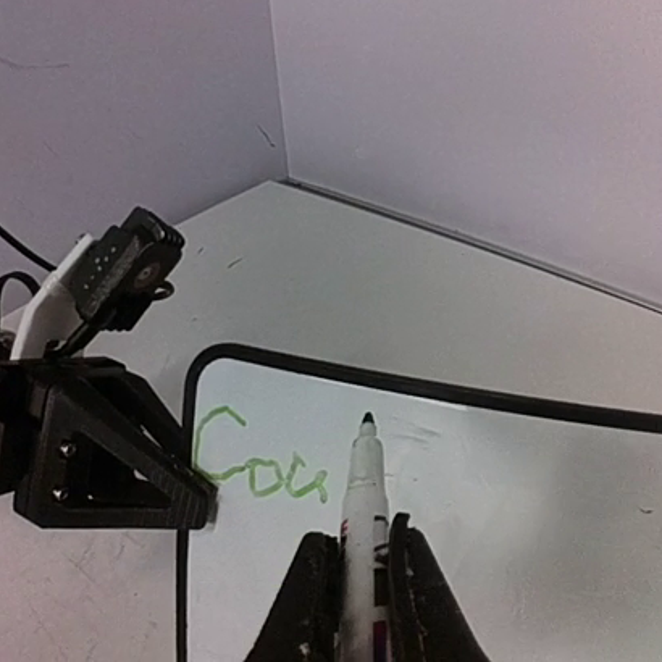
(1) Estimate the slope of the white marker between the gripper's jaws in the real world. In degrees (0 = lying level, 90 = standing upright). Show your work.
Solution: Ends: lower (363, 661); upper (367, 414)
Axis, upper to lower (right, down, forward): (-0.07, 0.32, -0.95)
Up: (-0.08, -0.79, -0.61)
Result: 20 deg
